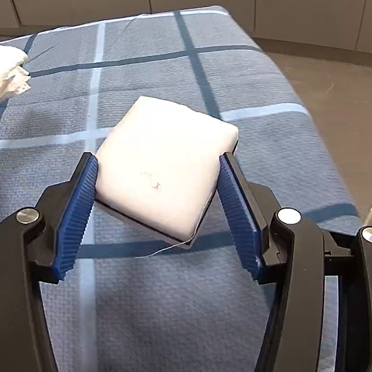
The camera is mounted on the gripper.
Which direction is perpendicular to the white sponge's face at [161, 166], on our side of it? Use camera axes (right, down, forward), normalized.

[-0.05, -0.40, -0.92]

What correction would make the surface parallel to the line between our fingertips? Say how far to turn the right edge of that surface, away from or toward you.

turn it away from me by 8 degrees

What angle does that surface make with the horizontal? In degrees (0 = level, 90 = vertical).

8 degrees

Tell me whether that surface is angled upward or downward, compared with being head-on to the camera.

upward

